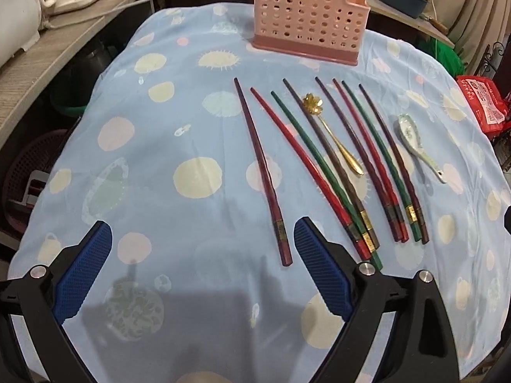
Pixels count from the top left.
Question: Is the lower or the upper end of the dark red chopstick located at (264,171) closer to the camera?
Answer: the lower end

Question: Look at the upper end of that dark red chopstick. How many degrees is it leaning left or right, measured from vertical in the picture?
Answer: left by 16 degrees

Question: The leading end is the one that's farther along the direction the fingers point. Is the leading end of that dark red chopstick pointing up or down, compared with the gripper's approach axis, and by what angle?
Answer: up by 38 degrees

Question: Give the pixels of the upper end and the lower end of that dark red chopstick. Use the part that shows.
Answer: (235,78) and (287,266)

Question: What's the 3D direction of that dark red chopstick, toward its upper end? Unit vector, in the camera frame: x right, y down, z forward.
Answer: x=-0.21, y=-0.88, z=0.42

